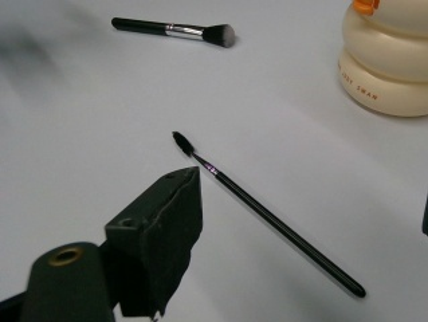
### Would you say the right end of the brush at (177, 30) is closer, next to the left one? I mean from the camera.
yep

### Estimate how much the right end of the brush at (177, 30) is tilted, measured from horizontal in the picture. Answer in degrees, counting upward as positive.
-6

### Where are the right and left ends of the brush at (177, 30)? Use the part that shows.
(234, 37) and (112, 23)

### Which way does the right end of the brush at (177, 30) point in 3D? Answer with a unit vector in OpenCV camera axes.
(0.85, 0.22, -0.48)

